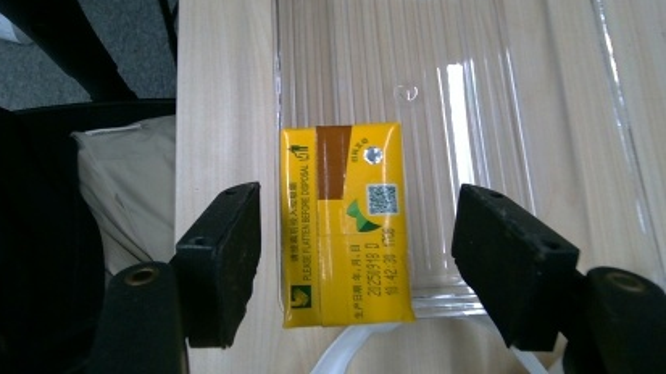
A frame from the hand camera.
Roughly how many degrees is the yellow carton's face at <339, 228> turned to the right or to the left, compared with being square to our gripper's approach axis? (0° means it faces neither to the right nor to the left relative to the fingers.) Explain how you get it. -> Normal (right, down, forward): x=0.01, y=-0.17, z=-0.99
Fingers: x=-0.03, y=-0.31, z=0.95
Result: 2 degrees left
